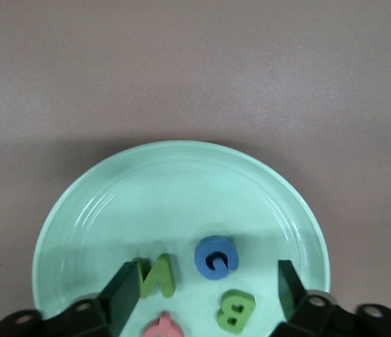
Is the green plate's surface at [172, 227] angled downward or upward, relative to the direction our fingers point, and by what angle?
3 degrees down

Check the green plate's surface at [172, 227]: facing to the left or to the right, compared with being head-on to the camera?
left

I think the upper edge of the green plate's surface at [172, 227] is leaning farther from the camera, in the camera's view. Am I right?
no

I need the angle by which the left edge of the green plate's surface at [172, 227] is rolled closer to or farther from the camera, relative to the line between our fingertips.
1 degree closer

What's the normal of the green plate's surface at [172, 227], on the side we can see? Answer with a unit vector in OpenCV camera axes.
[-0.09, 0.16, -0.98]

